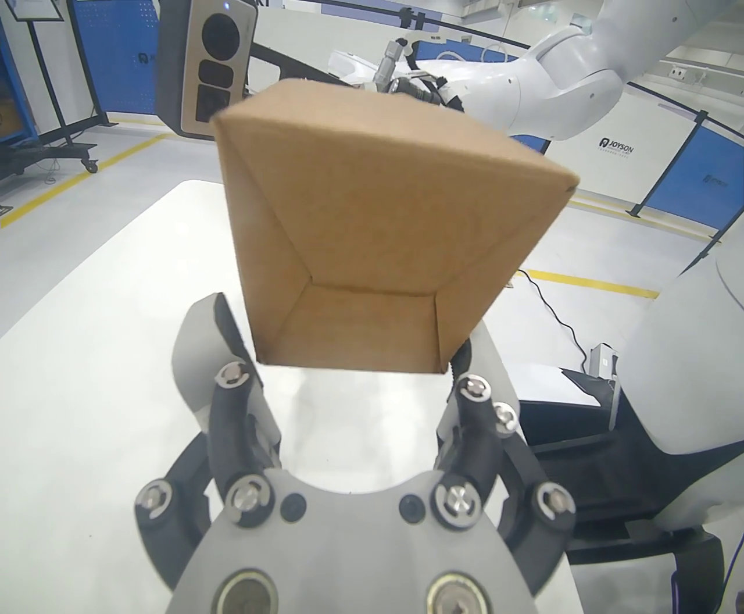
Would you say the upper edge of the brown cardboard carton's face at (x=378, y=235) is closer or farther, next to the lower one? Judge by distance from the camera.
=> Closer.
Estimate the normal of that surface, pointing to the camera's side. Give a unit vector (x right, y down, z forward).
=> [0.07, 0.72, -0.69]
